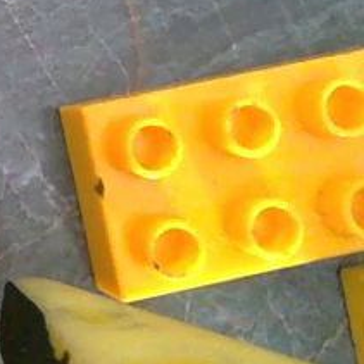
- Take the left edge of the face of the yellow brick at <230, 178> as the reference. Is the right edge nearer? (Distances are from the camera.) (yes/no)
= No.
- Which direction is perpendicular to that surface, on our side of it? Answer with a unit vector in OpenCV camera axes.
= (0.51, 0.08, -0.86)
